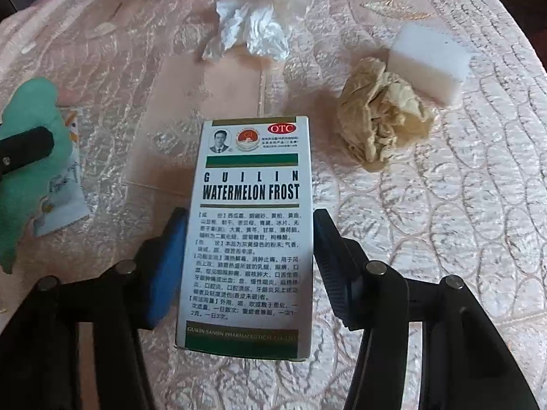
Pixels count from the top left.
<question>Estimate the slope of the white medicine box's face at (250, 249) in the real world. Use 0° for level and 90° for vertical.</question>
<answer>3 deg</answer>
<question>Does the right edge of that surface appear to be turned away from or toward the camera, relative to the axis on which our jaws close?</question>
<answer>toward</answer>
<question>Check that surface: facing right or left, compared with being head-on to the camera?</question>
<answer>left</answer>
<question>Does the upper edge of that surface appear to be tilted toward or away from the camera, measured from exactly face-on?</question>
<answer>away</answer>
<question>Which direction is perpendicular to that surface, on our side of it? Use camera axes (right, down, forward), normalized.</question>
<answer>[-0.07, -0.35, -0.93]</answer>
